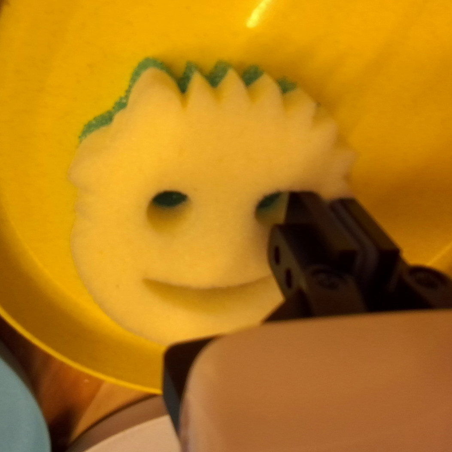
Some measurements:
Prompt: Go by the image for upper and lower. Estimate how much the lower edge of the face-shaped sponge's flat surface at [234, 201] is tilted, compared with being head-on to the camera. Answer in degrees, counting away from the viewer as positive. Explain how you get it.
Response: Normal (right, down, forward): (0.25, 0.42, -0.87)
Result: 23

